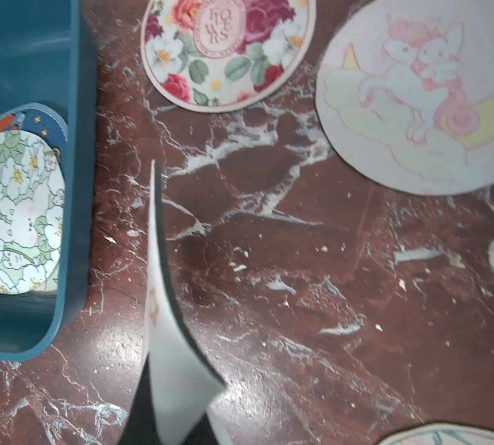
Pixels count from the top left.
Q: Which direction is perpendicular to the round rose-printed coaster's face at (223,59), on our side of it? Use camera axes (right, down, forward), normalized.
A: x=0.08, y=-0.06, z=-0.99
